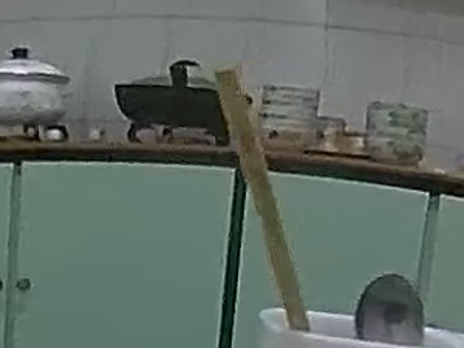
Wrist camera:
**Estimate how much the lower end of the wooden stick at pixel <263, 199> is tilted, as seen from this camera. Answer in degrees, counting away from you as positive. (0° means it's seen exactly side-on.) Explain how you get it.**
Ends: lower <300, 333>; upper <224, 67>
Axis, upper to lower (right, down, forward): x=0.25, y=0.91, z=0.34
Result: 22

